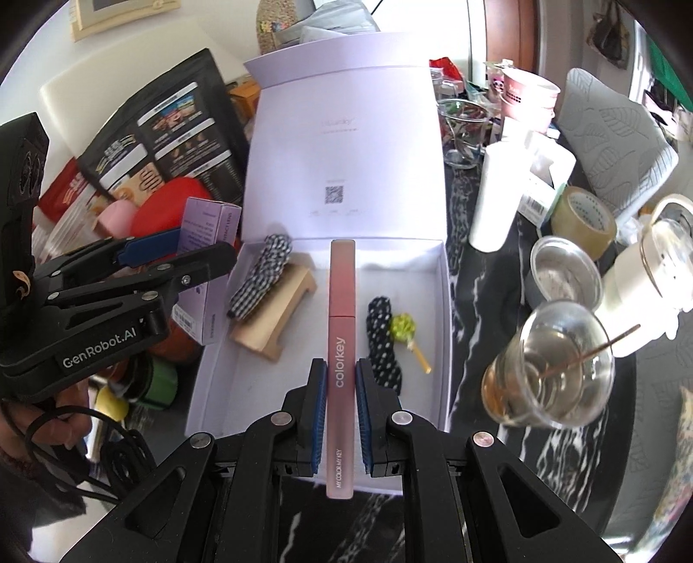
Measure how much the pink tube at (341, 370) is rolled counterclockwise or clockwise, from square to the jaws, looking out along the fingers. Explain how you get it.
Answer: Ends: upper (343, 240); lower (339, 499)
Axis, lower to upper (right, down, forward): [0.01, -0.92, 0.40]
Fingers: [-0.02, -0.21, 0.98]
Result: CW by 1 degree
